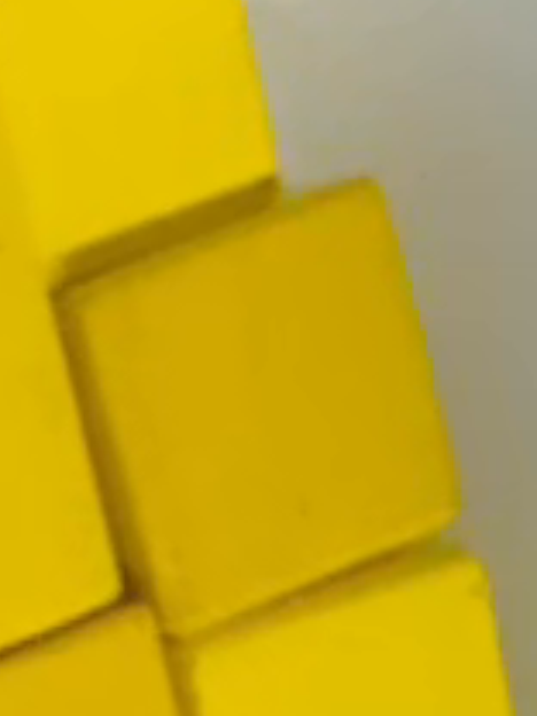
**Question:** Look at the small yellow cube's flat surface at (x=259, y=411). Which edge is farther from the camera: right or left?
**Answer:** the right edge

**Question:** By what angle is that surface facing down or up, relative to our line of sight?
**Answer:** 2° up

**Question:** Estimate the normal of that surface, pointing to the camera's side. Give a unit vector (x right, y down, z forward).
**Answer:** [0.62, -0.04, -0.78]

